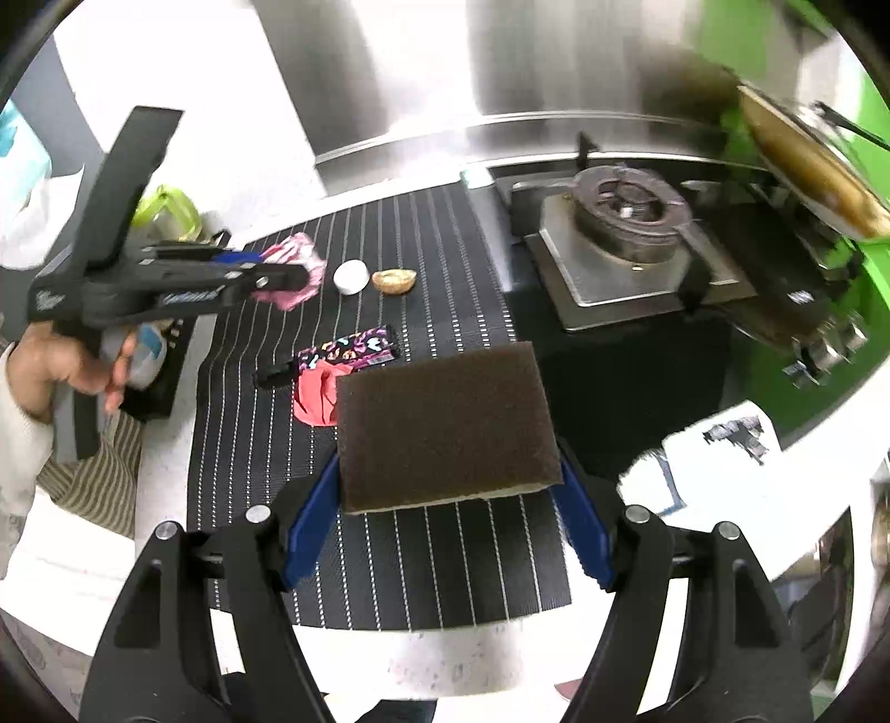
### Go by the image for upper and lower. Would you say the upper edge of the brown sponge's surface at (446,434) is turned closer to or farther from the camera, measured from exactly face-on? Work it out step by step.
Normal (right, down, forward): [-0.10, -0.40, -0.91]
Result: Farther.

